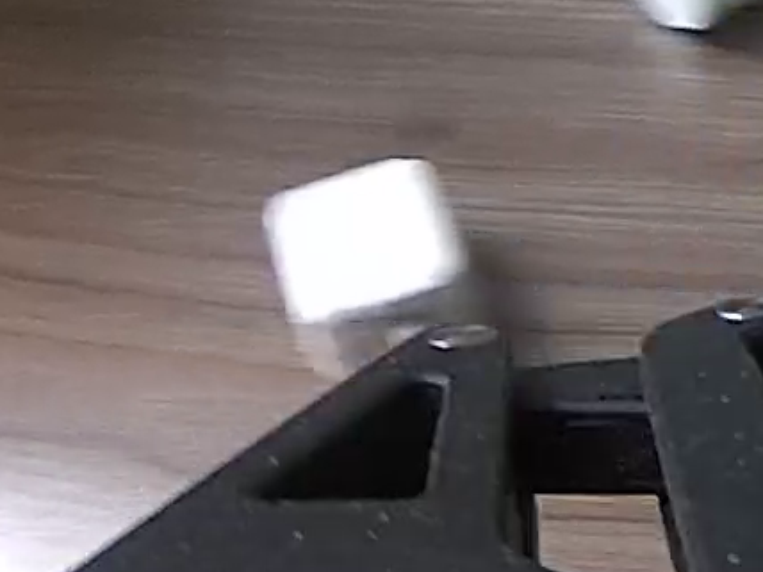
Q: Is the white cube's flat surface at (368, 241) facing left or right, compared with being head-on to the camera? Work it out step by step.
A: Normal (right, down, forward): x=-0.24, y=-0.59, z=-0.77
Result: Left.
